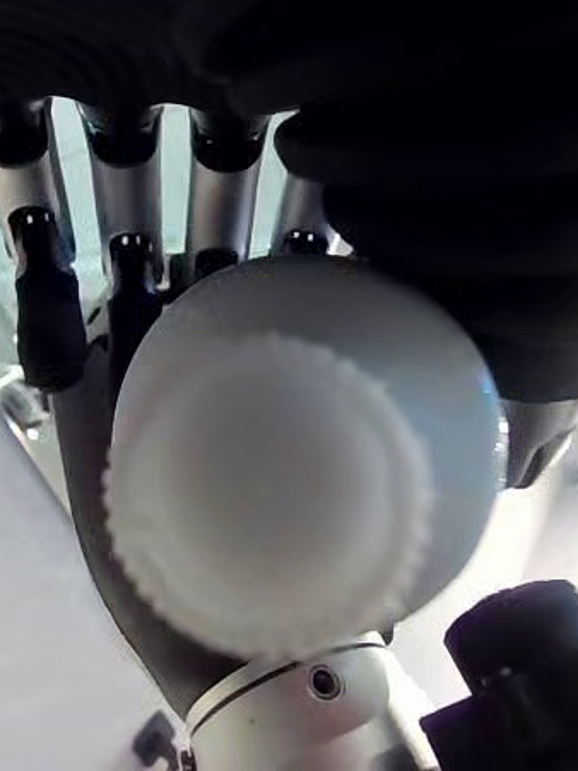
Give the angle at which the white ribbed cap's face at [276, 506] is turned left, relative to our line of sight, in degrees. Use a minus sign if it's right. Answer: 2
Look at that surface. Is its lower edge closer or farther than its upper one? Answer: Farther.
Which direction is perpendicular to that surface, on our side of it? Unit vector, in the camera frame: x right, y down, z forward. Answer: x=0.00, y=0.10, z=-0.99
